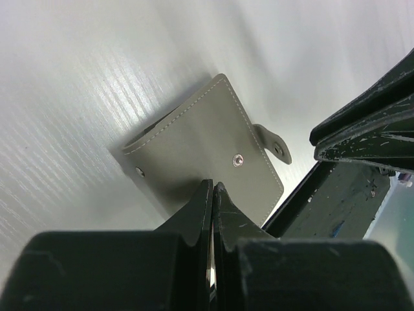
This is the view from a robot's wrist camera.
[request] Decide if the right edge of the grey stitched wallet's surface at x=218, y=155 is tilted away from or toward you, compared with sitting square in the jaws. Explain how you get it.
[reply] Normal (right, down, forward): x=0.57, y=0.10, z=-0.81
Line between the fingertips: x=1.00, y=0.00, z=-0.03
Result: away
